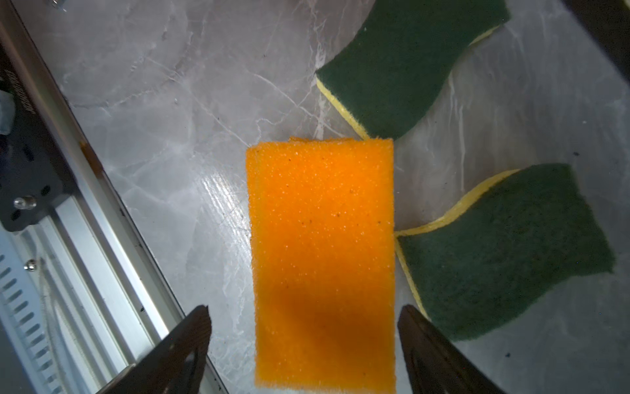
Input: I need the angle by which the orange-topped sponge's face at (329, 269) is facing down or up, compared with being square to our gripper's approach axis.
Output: up by 28 deg
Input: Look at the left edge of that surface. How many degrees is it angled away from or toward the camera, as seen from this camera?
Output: 0 deg
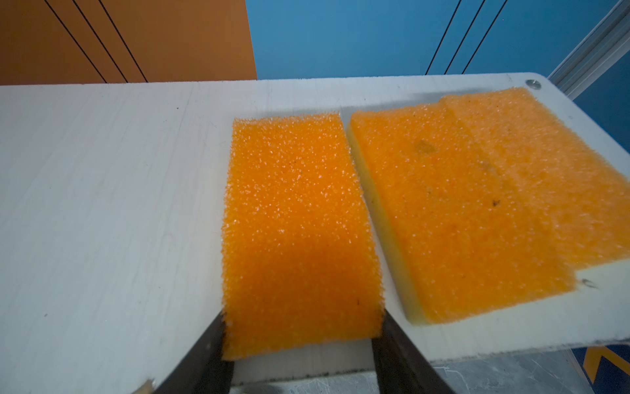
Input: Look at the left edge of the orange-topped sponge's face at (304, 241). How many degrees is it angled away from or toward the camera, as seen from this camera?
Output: toward by 1 deg
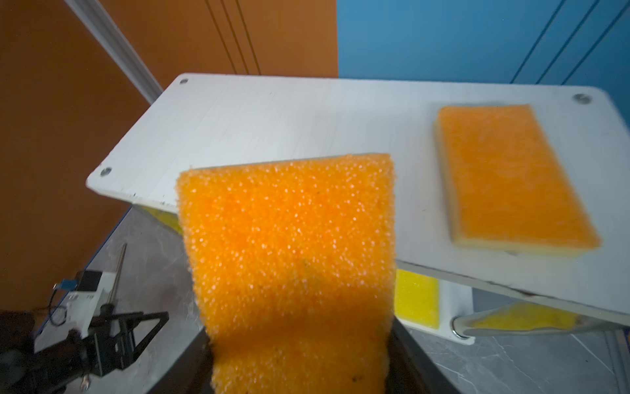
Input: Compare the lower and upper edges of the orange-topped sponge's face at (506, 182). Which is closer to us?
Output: lower
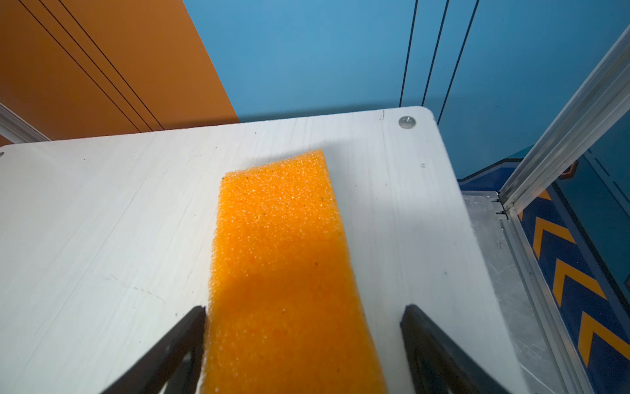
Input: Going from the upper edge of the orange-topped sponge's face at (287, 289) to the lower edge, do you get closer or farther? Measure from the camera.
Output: closer
